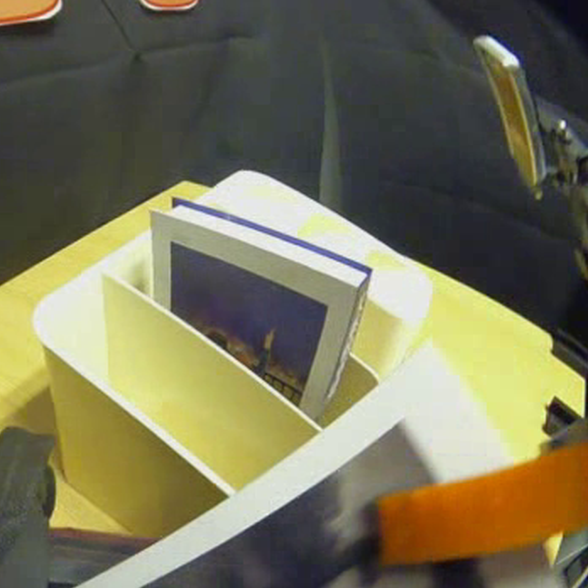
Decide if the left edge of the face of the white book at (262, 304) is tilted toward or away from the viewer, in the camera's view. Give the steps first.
Normal (right, down, forward): [-0.44, 0.44, -0.78]
Result: Away from the viewer.
